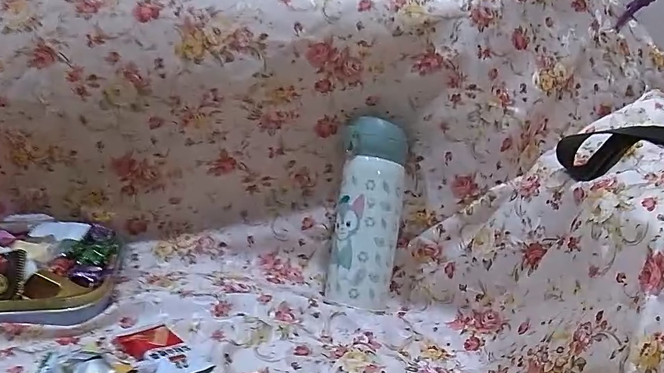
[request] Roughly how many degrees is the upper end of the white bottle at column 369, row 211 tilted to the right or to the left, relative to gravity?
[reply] 1° to the right
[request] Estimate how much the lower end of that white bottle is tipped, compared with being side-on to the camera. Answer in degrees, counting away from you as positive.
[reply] -4
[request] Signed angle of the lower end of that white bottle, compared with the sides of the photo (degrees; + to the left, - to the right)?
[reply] 8
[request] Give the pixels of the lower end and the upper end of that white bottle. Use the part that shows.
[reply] column 353, row 307 and column 380, row 115
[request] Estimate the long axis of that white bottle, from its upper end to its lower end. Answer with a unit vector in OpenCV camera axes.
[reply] [-0.15, 0.98, -0.11]
